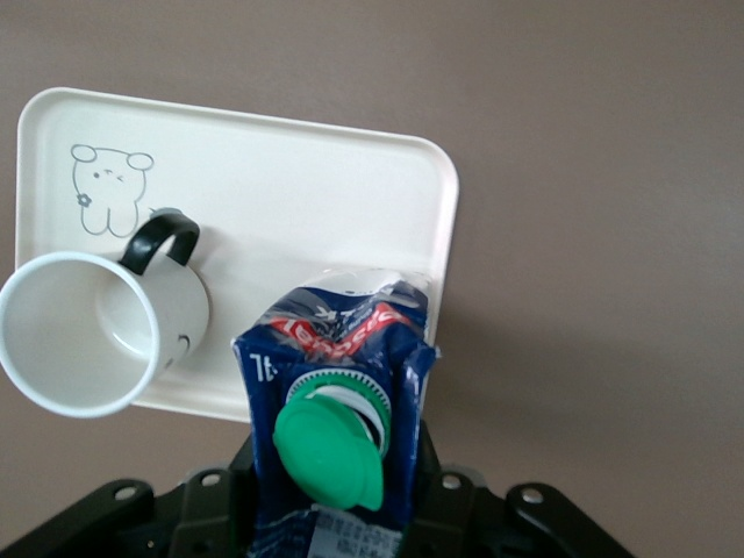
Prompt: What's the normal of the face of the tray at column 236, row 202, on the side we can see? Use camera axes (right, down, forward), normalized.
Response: x=-0.04, y=0.12, z=-0.99

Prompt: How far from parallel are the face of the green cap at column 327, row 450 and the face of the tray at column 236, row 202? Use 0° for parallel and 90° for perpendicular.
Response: 16 degrees

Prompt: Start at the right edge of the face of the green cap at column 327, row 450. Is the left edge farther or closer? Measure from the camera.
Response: farther

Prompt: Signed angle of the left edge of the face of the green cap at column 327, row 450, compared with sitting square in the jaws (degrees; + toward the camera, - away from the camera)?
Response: -18

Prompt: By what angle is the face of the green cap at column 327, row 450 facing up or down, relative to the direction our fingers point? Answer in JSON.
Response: {"direction": "down", "degrees": 4}

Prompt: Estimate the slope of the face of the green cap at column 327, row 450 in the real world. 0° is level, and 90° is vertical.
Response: 16 degrees

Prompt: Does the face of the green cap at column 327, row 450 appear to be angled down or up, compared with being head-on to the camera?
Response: down

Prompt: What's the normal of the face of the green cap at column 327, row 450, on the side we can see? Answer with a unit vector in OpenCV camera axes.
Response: x=-0.31, y=0.18, z=-0.93

